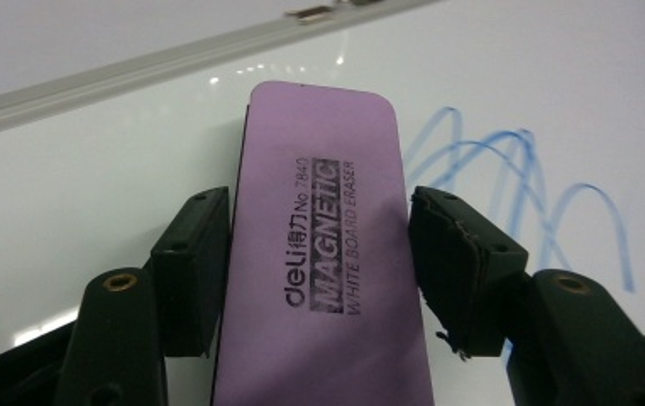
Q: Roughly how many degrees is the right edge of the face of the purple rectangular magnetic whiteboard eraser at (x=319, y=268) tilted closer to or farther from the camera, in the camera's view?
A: farther by 10°
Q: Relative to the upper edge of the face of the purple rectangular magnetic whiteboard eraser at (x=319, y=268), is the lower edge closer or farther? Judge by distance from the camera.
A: closer
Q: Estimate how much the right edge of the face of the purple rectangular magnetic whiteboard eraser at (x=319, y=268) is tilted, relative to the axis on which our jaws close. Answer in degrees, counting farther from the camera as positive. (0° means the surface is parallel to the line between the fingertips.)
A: 5
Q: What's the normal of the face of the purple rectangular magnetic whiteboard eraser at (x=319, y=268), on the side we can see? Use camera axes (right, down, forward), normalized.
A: x=0.18, y=-0.47, z=-0.86
